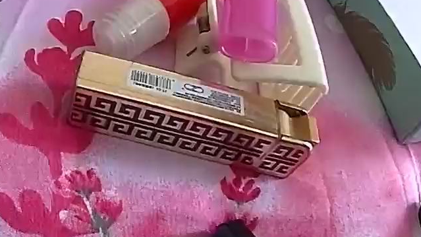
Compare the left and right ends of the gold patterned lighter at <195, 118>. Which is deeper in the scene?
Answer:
The right end.
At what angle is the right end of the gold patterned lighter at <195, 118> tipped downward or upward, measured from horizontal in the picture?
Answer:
Downward by 15 deg.
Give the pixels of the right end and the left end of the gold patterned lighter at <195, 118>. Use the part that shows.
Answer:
<315, 151> and <72, 87>
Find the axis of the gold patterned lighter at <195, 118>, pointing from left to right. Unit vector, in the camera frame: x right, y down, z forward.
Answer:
(0.93, 0.24, 0.28)
